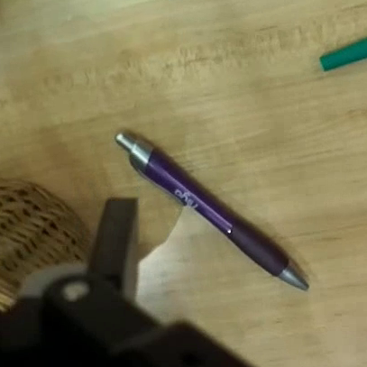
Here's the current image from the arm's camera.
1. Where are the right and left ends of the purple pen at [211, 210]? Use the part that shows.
[309, 287] and [116, 134]
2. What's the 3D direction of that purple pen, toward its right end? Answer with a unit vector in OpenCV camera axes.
[0.77, 0.62, 0.15]
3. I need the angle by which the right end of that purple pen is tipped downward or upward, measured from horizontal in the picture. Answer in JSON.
{"direction": "down", "degrees": 38}
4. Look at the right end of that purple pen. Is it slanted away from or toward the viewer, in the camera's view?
away
